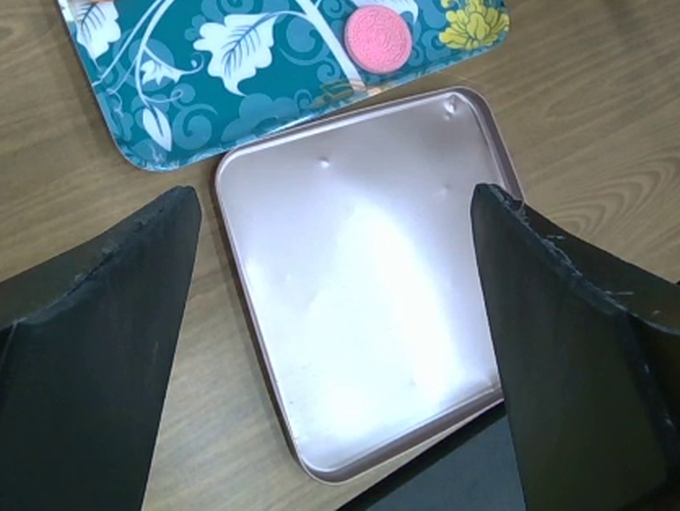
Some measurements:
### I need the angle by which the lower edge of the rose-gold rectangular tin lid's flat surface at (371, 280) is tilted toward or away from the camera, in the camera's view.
0 degrees.

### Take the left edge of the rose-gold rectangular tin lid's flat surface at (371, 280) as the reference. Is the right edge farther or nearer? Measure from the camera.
Farther.

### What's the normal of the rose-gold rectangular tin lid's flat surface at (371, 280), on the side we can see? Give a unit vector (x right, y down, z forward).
(0.36, -0.04, -0.93)

